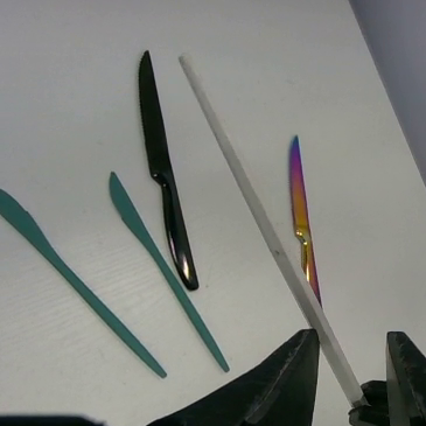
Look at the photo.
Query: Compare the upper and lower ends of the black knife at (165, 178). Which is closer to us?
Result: the lower end
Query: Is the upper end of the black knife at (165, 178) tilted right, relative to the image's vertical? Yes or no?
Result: no
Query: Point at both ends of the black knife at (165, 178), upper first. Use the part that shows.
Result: (137, 50) and (189, 290)
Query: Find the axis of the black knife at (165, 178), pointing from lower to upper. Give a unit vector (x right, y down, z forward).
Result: [-0.18, -0.95, 0.24]
